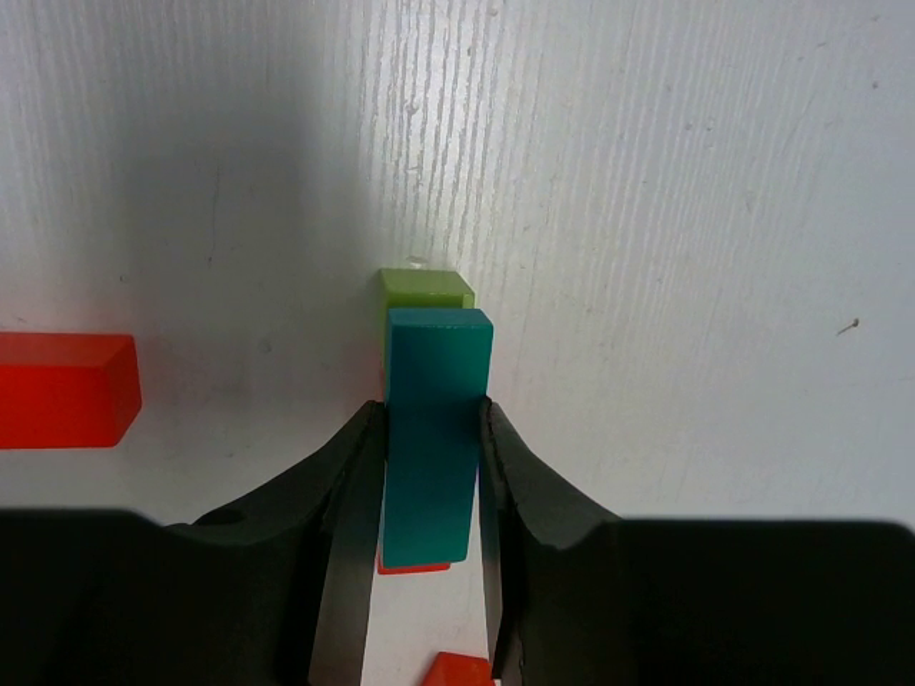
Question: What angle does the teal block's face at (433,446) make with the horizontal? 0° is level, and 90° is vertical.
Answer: 3°

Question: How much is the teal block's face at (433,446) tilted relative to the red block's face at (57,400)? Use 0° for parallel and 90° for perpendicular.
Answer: 4°

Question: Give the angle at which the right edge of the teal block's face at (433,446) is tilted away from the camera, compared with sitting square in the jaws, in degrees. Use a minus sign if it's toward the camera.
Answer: 10

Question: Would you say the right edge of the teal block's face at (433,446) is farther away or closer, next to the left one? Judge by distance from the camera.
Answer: Farther away

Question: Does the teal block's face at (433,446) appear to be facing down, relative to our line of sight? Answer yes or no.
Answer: Yes

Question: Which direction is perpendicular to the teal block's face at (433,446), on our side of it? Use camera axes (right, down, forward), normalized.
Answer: x=0.17, y=0.34, z=-0.93

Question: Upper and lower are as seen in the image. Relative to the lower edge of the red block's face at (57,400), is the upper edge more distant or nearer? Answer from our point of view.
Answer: Nearer

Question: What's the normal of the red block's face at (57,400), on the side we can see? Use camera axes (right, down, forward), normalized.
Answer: x=0.23, y=0.33, z=-0.91

